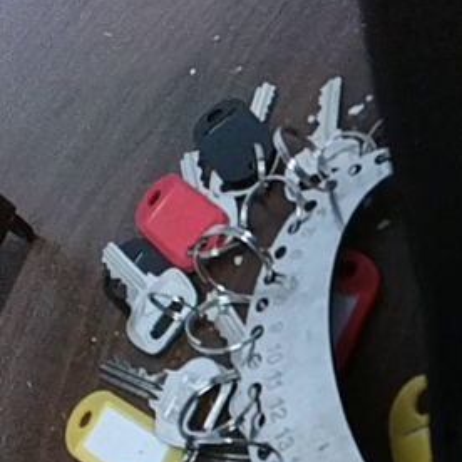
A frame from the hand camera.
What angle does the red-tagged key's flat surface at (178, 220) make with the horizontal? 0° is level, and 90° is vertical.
5°
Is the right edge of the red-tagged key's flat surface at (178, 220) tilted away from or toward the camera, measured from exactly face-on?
toward
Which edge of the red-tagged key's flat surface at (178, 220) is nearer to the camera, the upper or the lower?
lower
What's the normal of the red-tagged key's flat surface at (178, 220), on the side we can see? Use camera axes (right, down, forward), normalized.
[-0.43, -0.50, -0.75]
